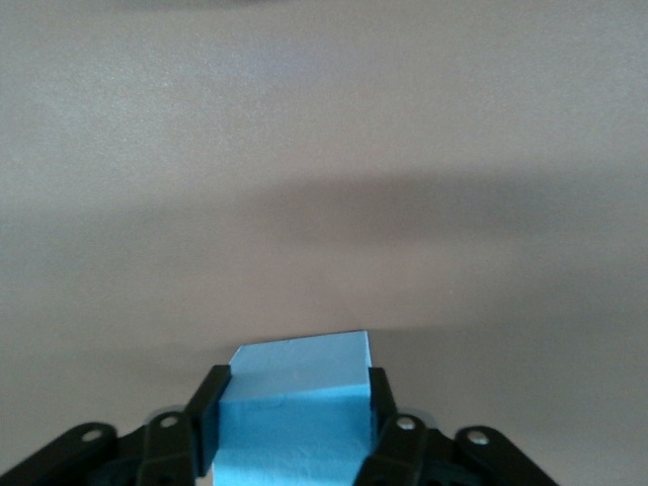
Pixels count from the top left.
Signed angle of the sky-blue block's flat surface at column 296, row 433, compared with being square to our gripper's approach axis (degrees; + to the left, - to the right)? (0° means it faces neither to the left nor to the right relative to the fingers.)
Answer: 4
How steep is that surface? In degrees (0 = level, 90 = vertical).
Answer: 19°
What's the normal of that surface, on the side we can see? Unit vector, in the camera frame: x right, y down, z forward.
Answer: [-0.06, -0.10, -0.99]
